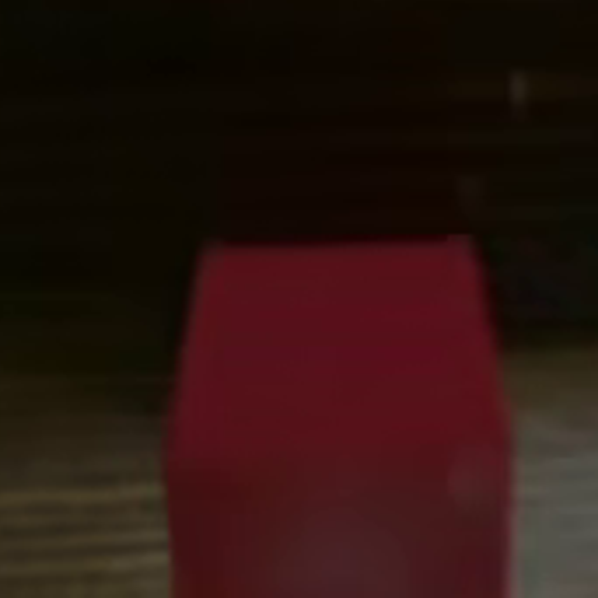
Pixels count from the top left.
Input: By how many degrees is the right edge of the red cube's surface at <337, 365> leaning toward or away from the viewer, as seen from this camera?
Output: 2 degrees toward.
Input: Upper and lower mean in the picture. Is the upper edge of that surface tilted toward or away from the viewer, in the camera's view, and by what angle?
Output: 51 degrees away.
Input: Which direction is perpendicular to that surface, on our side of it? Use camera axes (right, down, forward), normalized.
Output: [-0.04, -0.81, -0.58]
